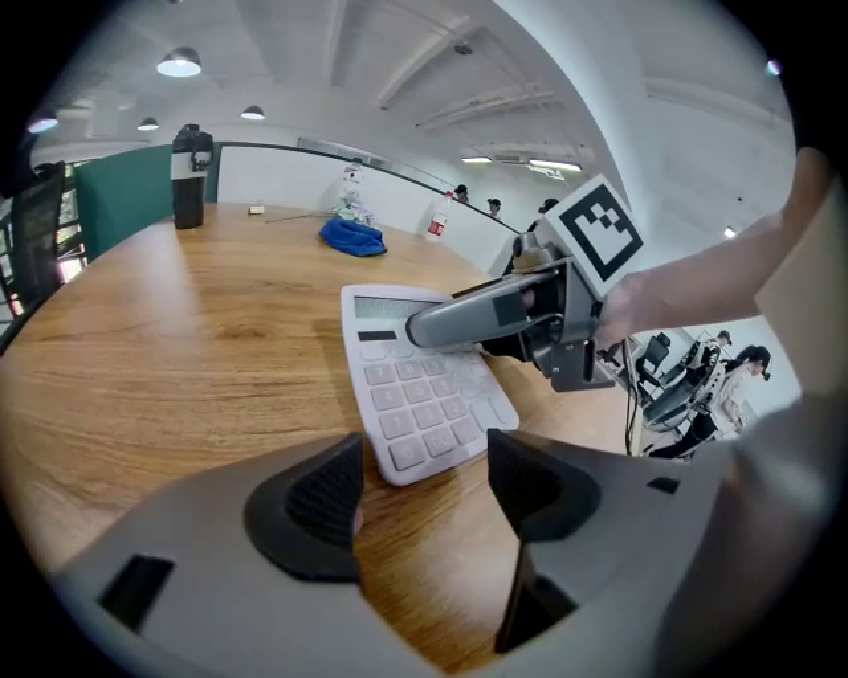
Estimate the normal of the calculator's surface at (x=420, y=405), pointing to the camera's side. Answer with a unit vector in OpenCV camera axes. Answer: x=0.37, y=-0.64, z=-0.67
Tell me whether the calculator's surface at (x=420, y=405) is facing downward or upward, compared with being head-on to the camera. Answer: Upward
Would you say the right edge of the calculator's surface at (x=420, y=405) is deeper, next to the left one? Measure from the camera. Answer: Yes
